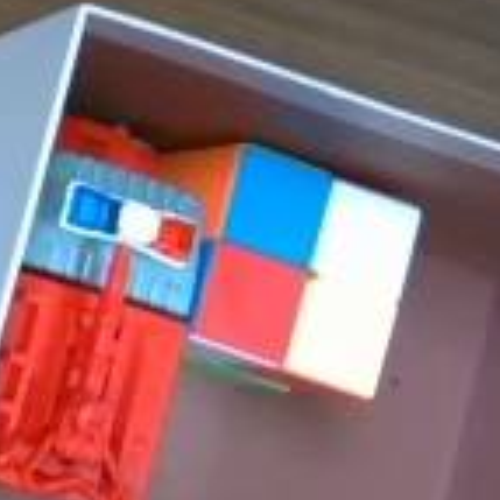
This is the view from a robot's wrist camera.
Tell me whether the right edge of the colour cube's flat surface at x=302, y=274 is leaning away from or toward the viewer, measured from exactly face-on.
Away.
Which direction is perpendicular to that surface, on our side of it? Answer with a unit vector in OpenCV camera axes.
x=0.61, y=-0.01, z=-0.79
